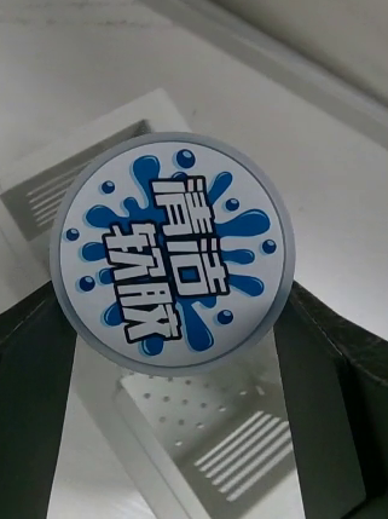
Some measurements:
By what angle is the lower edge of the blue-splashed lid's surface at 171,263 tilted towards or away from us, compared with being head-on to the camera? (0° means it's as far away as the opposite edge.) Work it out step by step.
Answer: Normal (right, down, forward): x=0.06, y=0.01, z=-1.00
Result: 1 deg away.
